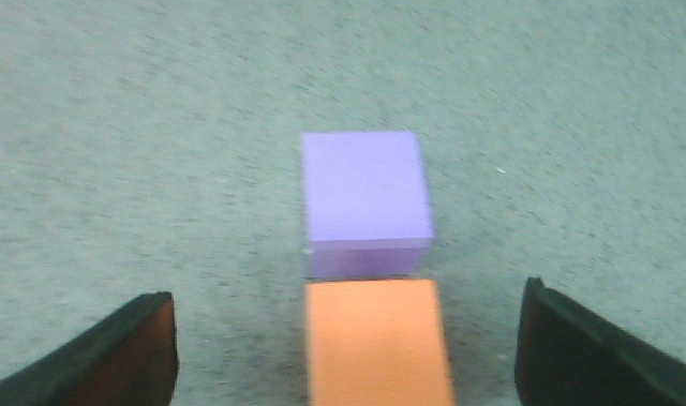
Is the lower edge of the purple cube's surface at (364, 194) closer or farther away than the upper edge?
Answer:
closer
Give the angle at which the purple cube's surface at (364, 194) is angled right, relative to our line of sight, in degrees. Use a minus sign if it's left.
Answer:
6
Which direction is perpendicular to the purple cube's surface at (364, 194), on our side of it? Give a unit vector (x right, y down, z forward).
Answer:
x=0.06, y=-0.41, z=-0.91
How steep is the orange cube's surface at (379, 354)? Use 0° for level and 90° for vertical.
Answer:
0 degrees
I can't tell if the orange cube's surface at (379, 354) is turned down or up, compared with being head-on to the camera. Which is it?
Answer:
up
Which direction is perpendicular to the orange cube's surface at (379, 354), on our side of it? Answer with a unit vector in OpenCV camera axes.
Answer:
x=0.06, y=-0.42, z=-0.90
